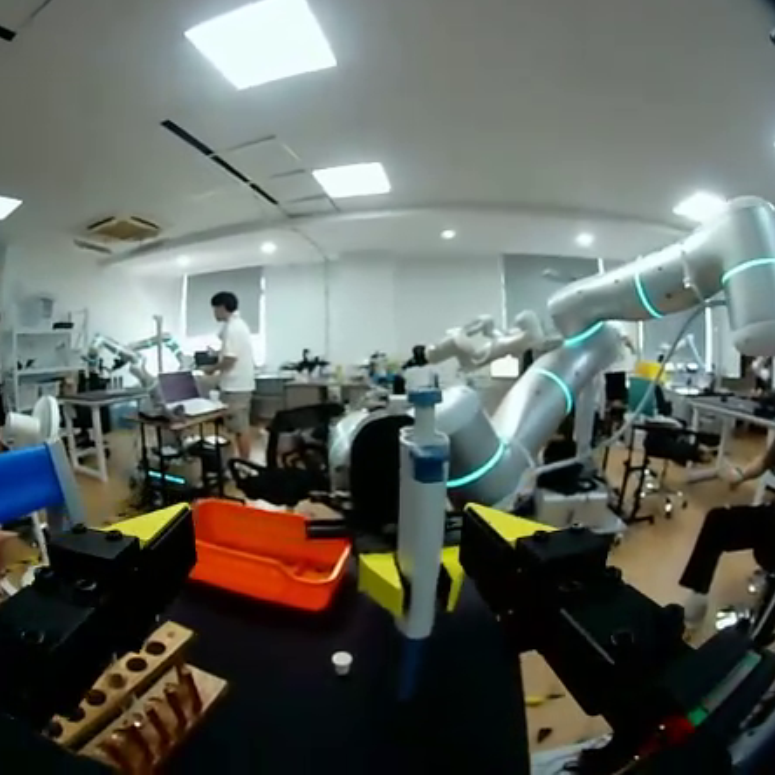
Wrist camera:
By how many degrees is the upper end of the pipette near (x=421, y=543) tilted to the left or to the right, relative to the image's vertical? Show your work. Ends: upper (x=420, y=385); lower (x=409, y=697)
Result: 2° to the right.
